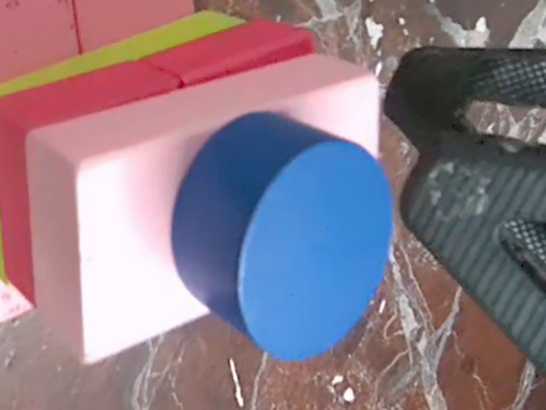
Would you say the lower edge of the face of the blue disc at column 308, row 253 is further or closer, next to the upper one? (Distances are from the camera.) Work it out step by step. Normal (right, down, forward): x=0.67, y=0.32, z=-0.67
Result: further
